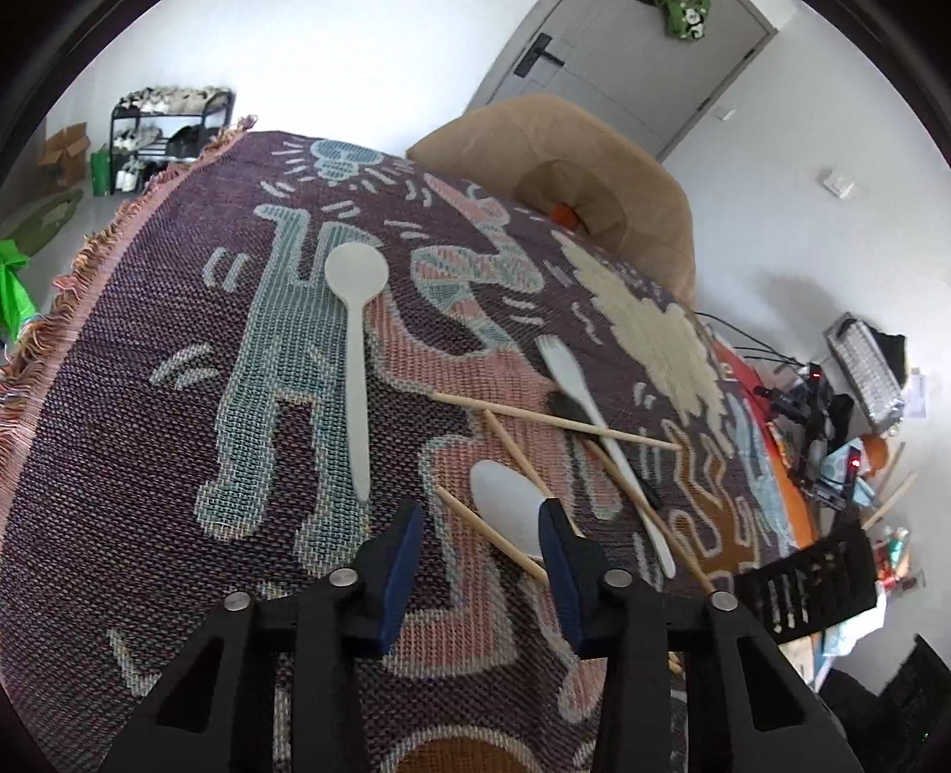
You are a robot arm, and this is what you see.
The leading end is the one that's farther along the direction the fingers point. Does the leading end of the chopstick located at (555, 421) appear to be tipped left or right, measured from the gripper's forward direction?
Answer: Right.
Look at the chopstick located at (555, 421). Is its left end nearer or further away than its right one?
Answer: Nearer.
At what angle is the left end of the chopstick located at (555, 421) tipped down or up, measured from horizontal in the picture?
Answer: Up by 12°.
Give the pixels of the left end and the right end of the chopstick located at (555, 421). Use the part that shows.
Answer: (428, 393) and (680, 449)
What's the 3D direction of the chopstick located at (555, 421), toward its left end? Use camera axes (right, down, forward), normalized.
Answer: (-0.90, -0.21, -0.39)
